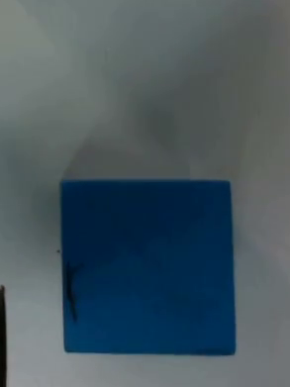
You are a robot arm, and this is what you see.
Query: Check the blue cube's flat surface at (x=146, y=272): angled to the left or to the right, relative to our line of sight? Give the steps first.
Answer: Normal (right, down, forward): x=0.15, y=0.03, z=-0.99
Result: Right.
